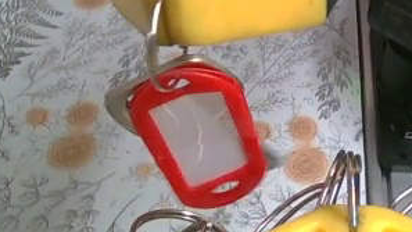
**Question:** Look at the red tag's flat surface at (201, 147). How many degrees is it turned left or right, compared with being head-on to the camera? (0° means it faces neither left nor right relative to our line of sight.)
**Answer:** right by 6 degrees

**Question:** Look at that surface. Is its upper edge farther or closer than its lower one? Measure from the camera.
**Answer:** closer

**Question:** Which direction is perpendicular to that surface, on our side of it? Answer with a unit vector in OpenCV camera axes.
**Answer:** x=0.08, y=0.69, z=-0.72

